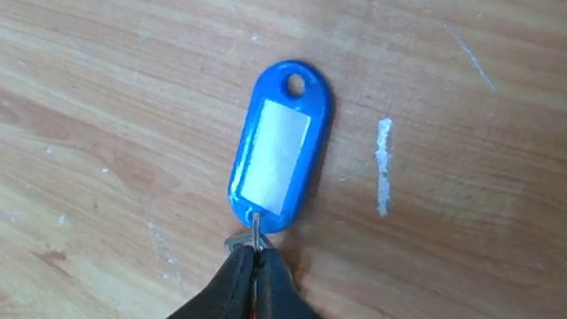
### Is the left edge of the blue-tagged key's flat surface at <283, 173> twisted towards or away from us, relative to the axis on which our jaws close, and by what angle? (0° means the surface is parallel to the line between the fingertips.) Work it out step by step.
Normal (right, down, forward): (-0.44, 0.19, -0.87)
Line between the fingertips: (1.00, 0.00, 0.01)
Result: 27° away

